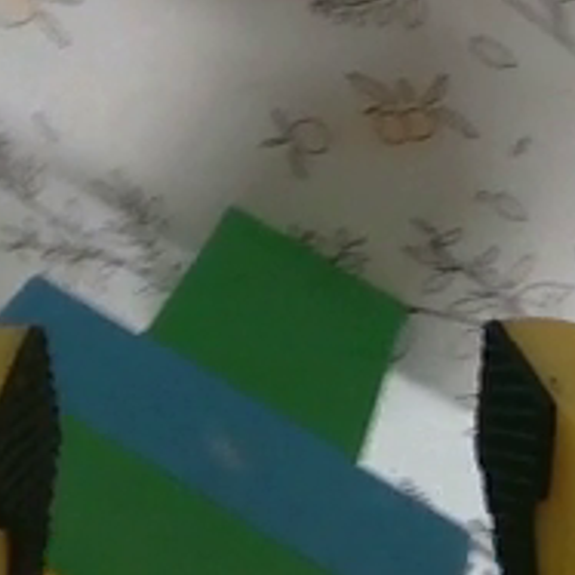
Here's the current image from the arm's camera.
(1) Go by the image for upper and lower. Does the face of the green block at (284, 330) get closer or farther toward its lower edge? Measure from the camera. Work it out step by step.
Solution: Normal (right, down, forward): x=0.41, y=-0.67, z=-0.62
Result: closer
